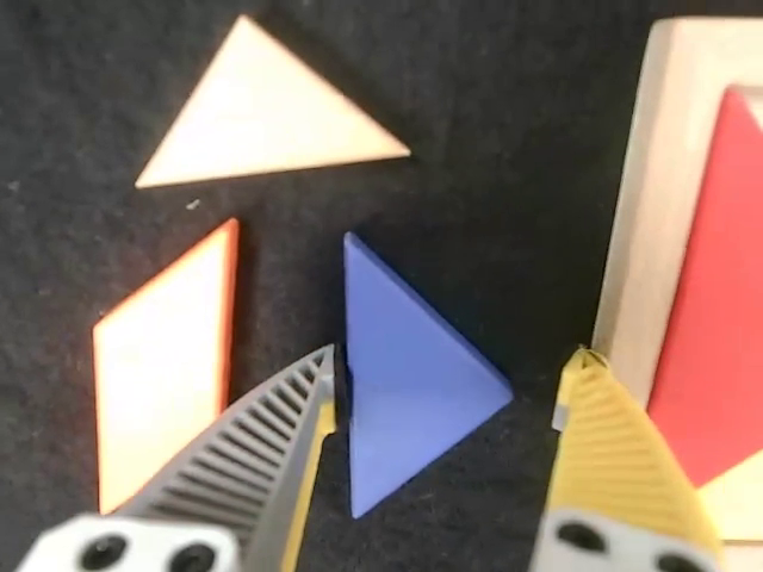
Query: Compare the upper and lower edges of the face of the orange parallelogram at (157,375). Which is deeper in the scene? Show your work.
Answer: Normal (right, down, forward): [0.02, 0.38, -0.93]
Result: lower
